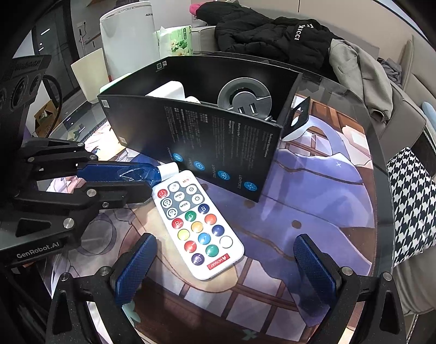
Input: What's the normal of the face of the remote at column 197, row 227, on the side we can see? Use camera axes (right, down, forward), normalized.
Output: x=-0.06, y=-0.60, z=-0.80
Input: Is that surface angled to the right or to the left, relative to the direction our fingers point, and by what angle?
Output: 2° to the left
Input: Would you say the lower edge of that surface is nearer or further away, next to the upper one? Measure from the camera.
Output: nearer
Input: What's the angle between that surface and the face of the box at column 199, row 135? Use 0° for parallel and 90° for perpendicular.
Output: 88°
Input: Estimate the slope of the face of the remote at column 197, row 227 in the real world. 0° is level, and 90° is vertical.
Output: 2°
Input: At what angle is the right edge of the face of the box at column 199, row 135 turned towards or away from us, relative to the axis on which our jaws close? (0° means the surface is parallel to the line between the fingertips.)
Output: 26° towards us
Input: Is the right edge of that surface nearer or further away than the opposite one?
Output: nearer
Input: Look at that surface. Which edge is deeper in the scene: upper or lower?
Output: the lower edge
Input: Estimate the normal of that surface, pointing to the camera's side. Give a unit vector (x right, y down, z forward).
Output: x=-0.46, y=0.70, z=-0.54
